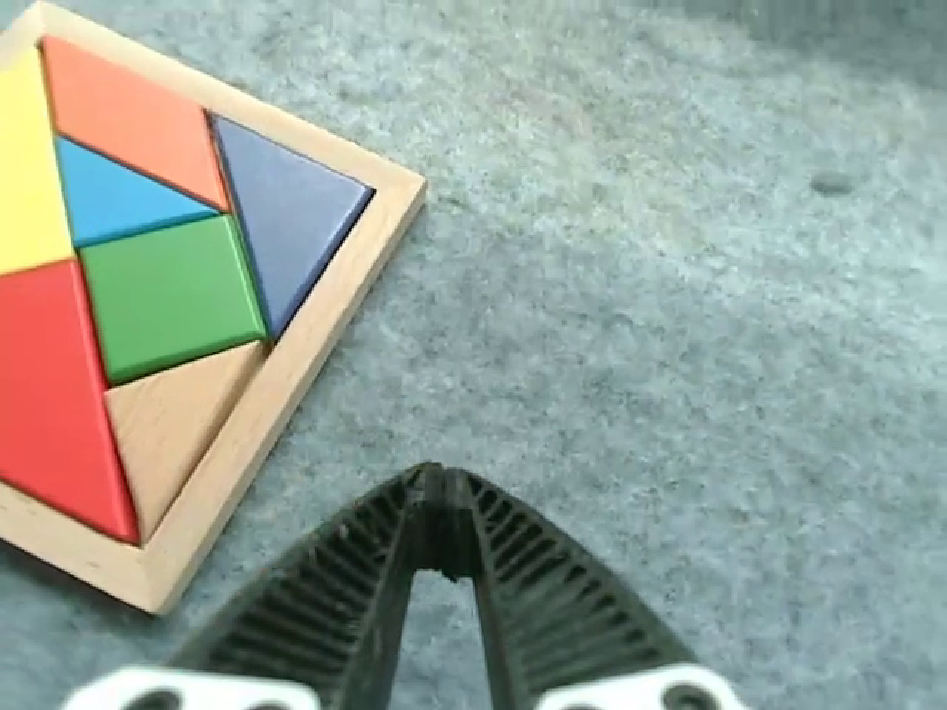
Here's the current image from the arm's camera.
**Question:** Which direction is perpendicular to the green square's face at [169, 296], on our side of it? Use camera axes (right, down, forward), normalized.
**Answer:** [0.11, -0.35, -0.93]

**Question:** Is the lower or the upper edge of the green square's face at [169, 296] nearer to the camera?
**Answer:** Lower

